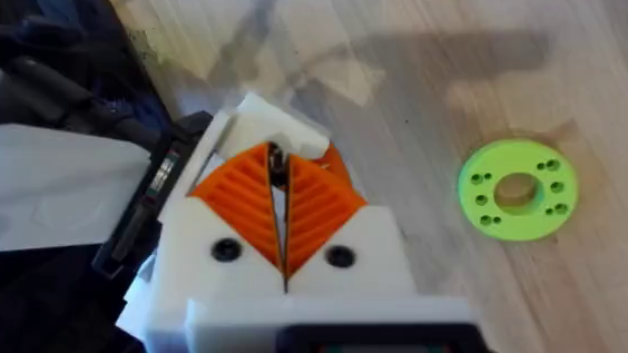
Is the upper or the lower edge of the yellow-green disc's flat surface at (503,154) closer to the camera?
the upper edge
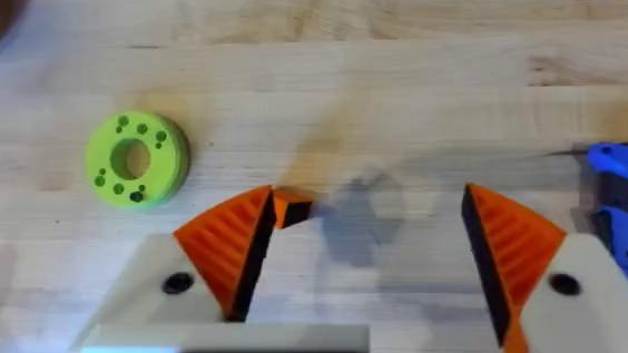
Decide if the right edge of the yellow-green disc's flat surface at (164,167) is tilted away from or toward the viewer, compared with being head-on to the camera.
toward
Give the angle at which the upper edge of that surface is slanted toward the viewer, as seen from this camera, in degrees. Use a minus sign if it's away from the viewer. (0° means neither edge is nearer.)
-4
